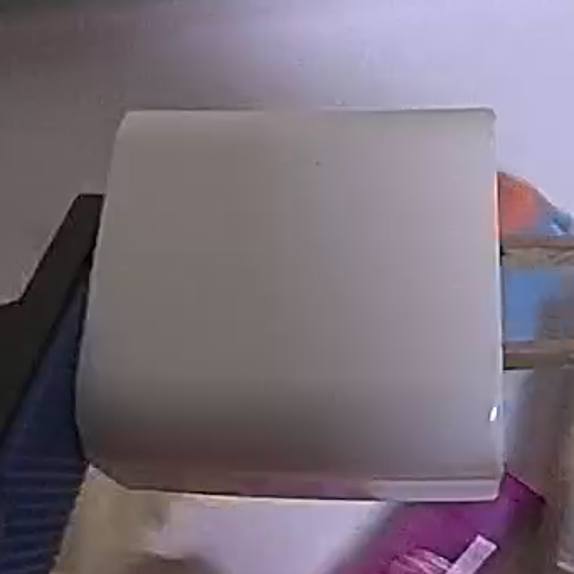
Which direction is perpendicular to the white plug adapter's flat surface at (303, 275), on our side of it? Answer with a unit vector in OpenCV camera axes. x=-0.13, y=-0.35, z=-0.93
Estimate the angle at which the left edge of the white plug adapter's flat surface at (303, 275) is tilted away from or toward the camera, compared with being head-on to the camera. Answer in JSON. {"direction": "away", "degrees": 7}
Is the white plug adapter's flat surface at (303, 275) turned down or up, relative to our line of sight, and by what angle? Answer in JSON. {"direction": "up", "degrees": 21}
